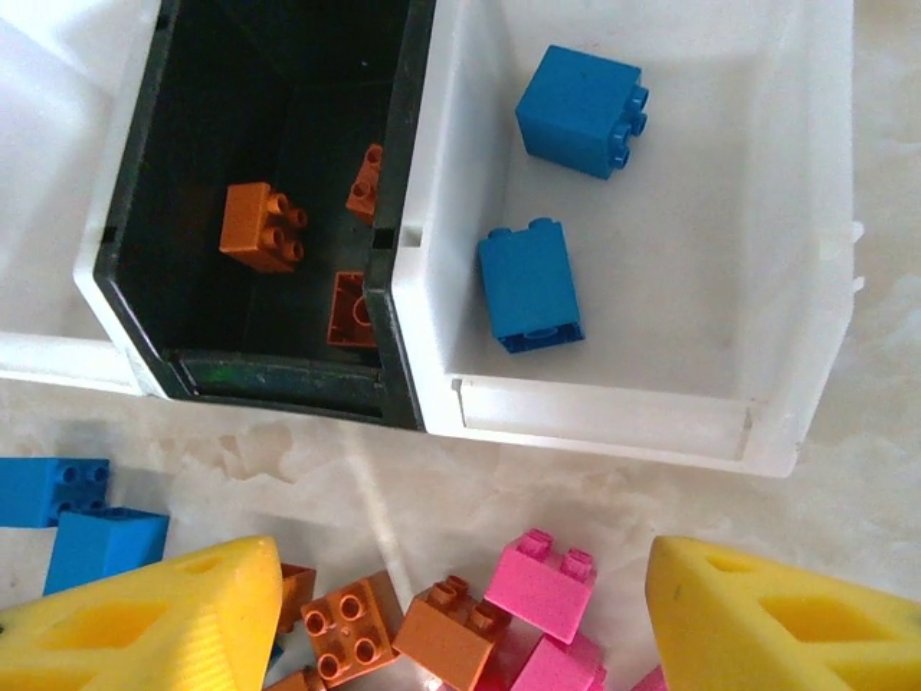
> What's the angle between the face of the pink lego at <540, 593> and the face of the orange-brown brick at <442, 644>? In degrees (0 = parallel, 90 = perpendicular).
1 deg
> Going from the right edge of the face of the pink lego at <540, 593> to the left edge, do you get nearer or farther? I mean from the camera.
farther
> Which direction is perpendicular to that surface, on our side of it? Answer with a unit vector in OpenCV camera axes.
[-0.27, -0.24, -0.93]
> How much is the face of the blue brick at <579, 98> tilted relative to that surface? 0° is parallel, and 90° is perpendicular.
3 deg
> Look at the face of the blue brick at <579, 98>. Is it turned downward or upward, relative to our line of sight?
upward
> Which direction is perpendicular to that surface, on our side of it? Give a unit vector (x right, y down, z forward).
[-0.25, -0.20, -0.95]
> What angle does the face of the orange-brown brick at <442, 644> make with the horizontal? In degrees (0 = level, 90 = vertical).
2 deg
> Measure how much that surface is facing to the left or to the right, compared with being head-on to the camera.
to the left by 19 deg
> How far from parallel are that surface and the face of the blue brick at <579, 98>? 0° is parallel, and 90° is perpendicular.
3 deg
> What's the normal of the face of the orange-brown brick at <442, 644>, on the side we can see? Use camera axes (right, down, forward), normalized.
[-0.28, -0.23, -0.93]
